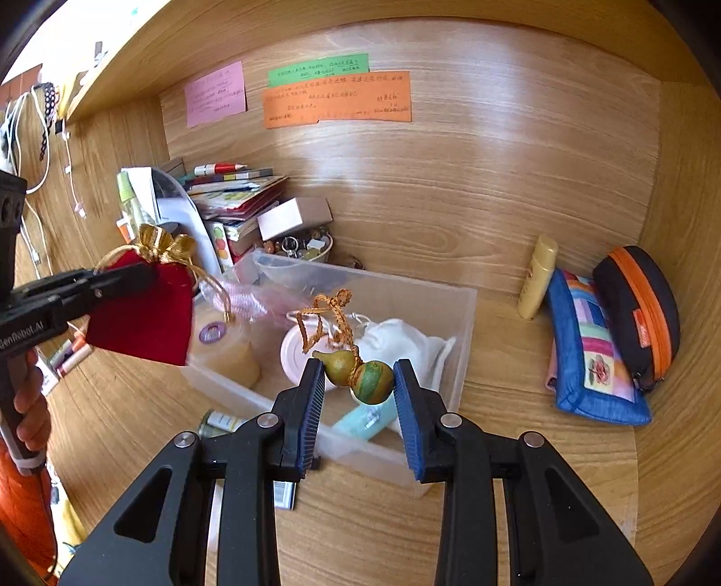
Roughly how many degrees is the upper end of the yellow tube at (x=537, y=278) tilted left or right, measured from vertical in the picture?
Right by 18 degrees

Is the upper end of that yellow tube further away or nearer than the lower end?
Nearer

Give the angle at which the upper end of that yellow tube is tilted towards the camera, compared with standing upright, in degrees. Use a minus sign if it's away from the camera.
1

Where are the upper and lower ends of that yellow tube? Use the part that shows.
(x=549, y=236) and (x=523, y=318)

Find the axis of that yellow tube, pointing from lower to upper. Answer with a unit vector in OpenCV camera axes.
[-0.06, -0.79, -0.60]

